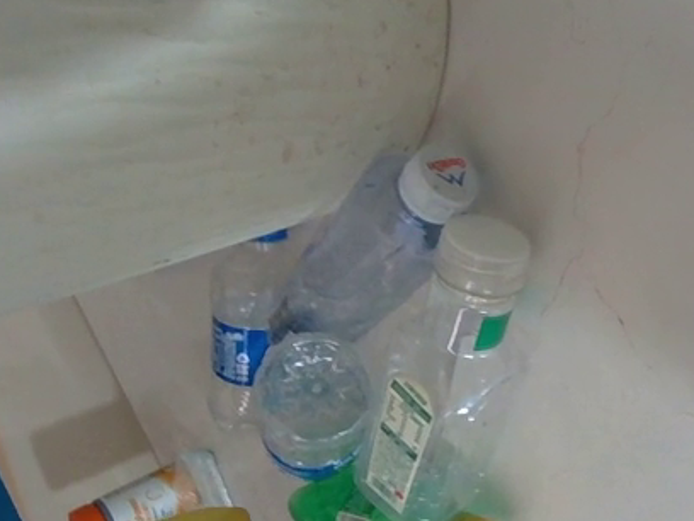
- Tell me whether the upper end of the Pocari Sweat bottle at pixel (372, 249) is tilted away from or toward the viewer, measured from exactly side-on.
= toward
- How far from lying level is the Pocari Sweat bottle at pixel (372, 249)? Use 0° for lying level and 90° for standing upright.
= 5 deg
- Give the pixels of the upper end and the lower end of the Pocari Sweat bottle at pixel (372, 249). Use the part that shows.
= (458, 151) and (284, 350)
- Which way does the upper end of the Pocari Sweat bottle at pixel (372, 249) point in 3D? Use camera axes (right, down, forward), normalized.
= (0.44, -0.53, -0.72)
